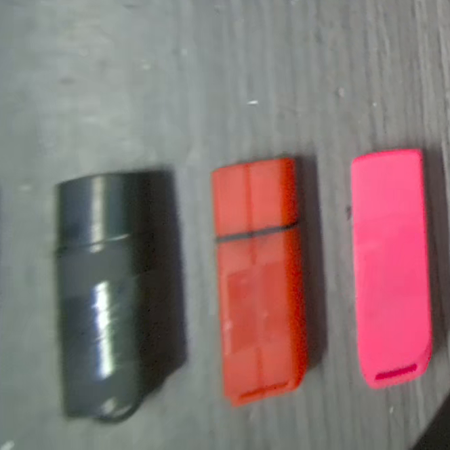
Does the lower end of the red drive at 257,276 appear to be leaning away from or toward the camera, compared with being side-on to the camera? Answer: Away from the camera
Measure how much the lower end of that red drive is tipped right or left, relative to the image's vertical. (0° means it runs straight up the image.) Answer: Right by 5 deg
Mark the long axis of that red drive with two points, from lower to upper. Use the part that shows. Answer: 268,400 and 246,163
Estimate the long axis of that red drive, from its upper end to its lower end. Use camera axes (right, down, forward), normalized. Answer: x=0.17, y=0.98, z=0.13
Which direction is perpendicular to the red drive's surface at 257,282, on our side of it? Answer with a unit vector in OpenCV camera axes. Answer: x=-0.38, y=0.18, z=-0.91
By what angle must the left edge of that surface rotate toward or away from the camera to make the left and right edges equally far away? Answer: Turn it toward the camera by 20 deg
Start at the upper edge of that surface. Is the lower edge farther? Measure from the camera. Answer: Yes
